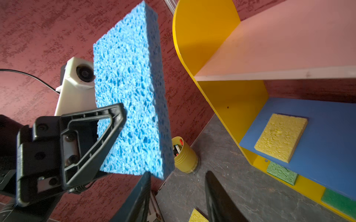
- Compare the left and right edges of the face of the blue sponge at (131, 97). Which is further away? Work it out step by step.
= Normal (right, down, forward): [-0.50, -0.03, -0.87]
Result: Left
